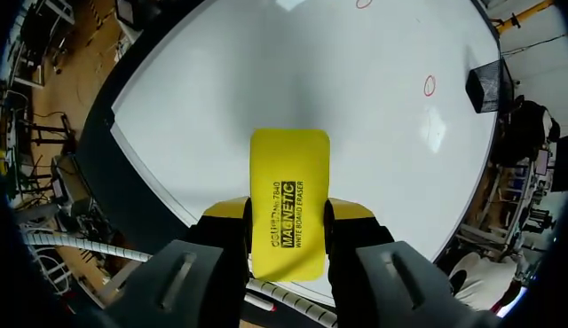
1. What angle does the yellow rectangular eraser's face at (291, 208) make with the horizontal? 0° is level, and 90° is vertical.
9 degrees
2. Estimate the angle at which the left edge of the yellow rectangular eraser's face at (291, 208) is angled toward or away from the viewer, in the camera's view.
3 degrees toward
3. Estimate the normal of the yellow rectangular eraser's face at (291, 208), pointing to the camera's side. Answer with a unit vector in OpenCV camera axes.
x=0.01, y=0.02, z=-1.00
